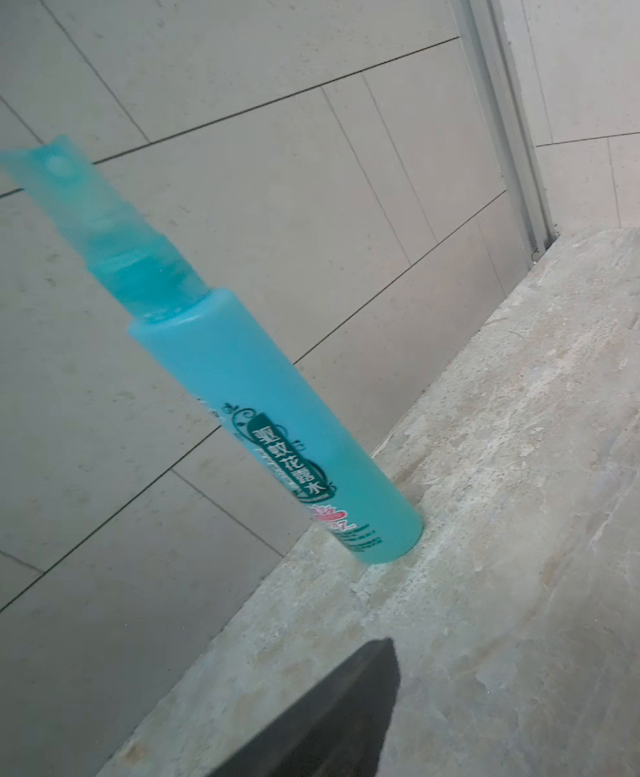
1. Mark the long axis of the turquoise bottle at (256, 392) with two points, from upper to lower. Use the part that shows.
(26, 146) and (405, 553)
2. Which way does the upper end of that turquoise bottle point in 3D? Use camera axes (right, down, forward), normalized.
[-0.54, -0.75, -0.39]
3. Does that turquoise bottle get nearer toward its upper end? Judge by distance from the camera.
yes
